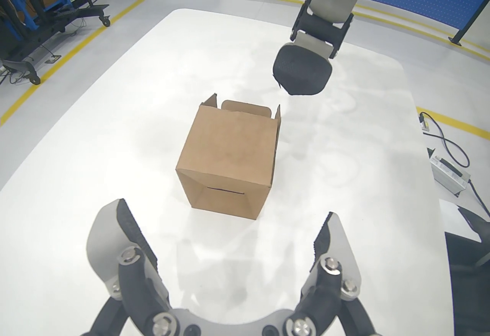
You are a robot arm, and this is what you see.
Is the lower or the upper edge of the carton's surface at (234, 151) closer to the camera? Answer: The lower edge.
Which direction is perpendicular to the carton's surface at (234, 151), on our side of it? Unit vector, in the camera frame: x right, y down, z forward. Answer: [0.10, -0.56, -0.82]
